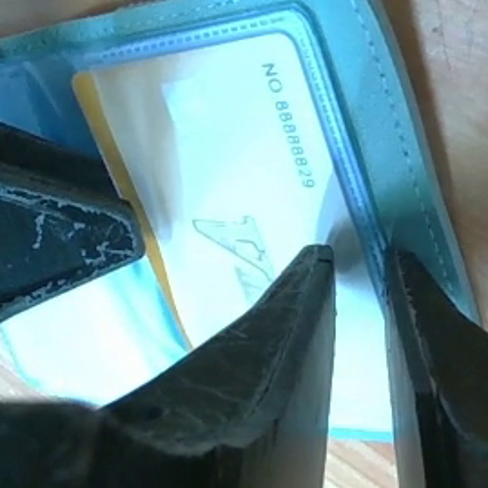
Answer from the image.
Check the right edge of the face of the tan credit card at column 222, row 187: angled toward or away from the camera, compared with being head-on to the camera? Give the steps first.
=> Normal (right, down, forward): [-0.52, 0.51, -0.68]
Result: toward the camera
